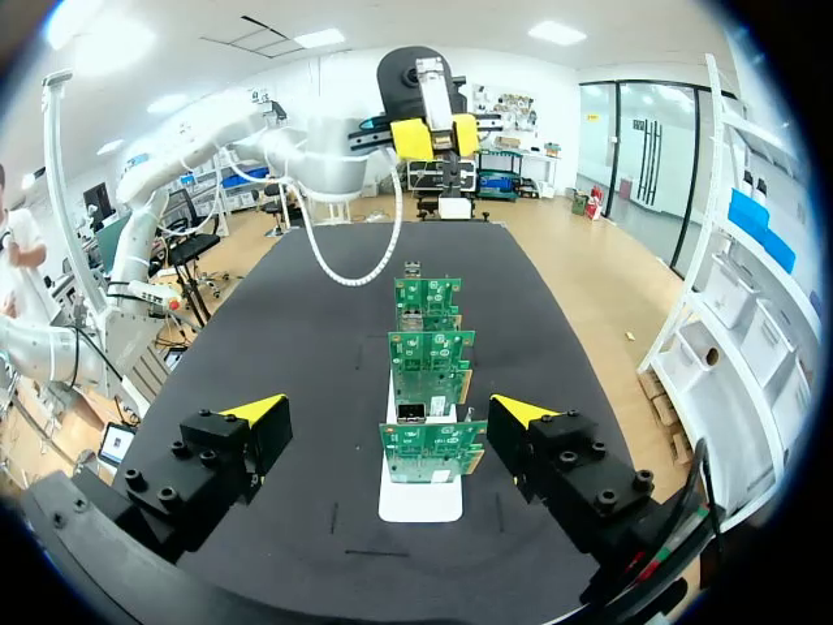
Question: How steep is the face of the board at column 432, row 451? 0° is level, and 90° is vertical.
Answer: 89 degrees

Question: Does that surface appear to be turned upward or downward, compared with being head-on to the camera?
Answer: Down

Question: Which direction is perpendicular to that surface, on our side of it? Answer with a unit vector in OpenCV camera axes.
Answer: [0.02, 0.61, -0.80]

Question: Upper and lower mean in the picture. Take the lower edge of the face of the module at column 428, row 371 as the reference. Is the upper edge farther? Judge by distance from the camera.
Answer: No

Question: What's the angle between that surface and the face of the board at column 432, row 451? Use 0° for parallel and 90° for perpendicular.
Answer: 1 degree

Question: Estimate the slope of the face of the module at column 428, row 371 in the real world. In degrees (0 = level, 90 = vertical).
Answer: 88 degrees

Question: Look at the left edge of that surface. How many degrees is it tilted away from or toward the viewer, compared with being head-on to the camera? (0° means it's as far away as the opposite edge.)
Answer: Toward by 3 degrees

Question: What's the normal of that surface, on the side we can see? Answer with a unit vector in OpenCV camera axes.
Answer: [0.01, 0.59, -0.81]

